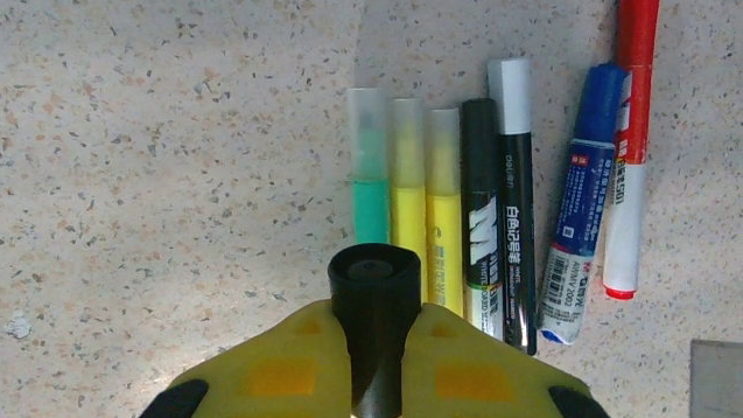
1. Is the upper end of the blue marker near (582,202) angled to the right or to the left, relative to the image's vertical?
right
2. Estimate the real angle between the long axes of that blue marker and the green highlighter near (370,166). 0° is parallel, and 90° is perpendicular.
10 degrees
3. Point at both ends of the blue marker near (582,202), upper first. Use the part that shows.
(607,63) and (557,341)
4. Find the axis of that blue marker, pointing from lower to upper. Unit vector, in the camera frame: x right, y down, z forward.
x=0.13, y=-0.97, z=-0.19
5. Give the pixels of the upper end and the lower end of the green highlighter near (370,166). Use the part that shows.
(366,88) and (374,243)
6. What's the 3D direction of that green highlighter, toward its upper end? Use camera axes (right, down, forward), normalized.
x=-0.04, y=-0.97, z=-0.24
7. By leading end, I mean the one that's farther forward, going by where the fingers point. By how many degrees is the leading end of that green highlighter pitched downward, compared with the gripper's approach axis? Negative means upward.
-72
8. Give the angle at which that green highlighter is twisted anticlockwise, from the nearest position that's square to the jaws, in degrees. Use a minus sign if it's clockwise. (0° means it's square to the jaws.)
3
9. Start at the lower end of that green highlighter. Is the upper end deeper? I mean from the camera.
nope
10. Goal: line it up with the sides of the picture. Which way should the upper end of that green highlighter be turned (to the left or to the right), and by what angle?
turn it right by 3 degrees
